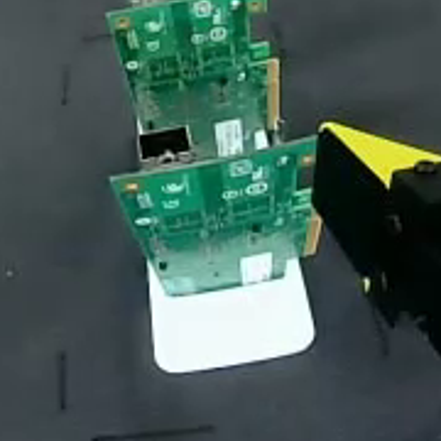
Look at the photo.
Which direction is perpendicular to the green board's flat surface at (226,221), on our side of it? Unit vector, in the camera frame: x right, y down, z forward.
[0.16, 0.88, -0.45]

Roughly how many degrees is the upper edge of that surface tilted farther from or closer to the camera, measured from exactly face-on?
closer by 63°

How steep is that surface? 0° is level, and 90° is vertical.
89°

